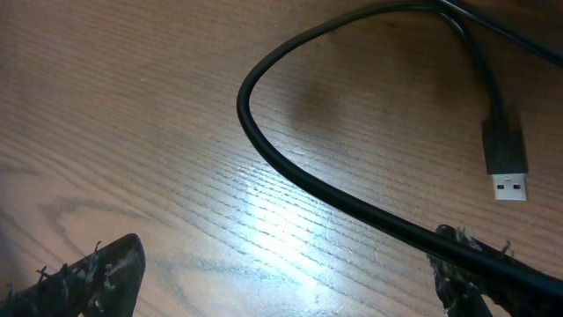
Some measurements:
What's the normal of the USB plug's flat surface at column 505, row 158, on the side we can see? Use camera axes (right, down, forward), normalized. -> [-0.29, 0.22, -0.93]
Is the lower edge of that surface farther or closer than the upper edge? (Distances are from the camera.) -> Farther.
